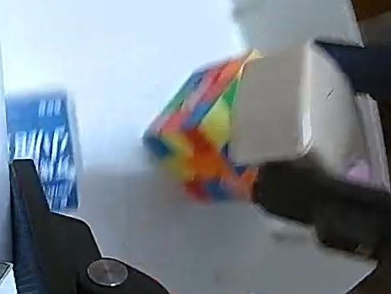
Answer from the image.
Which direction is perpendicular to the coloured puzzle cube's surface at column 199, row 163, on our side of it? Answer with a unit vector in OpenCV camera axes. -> x=-0.55, y=0.70, z=-0.46
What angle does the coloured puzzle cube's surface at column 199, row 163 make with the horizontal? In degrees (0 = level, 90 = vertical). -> 90 deg
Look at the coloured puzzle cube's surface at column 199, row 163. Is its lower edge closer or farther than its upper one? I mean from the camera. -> farther
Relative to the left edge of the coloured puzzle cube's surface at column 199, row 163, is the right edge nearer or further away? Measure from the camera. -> nearer
